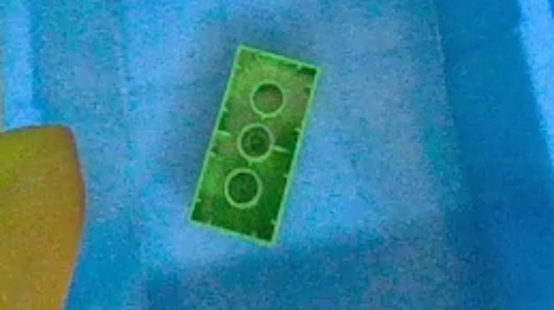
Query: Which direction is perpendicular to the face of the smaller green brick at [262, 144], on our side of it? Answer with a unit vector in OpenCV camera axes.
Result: x=0.00, y=-0.08, z=-1.00
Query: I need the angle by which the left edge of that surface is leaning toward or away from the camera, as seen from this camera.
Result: away by 1°
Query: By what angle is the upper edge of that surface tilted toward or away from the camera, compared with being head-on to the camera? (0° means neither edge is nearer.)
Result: away by 5°
